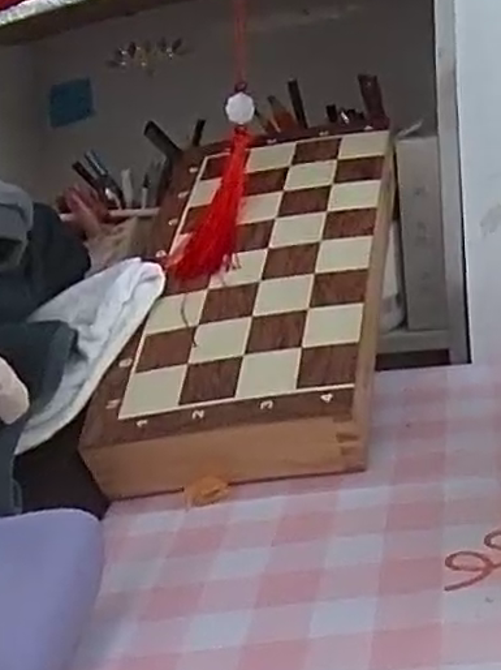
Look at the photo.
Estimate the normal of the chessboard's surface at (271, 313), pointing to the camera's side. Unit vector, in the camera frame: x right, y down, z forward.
(-0.24, -0.73, -0.64)
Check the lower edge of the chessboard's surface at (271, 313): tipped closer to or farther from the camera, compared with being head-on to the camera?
closer
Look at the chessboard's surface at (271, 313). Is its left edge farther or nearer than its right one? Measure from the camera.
farther
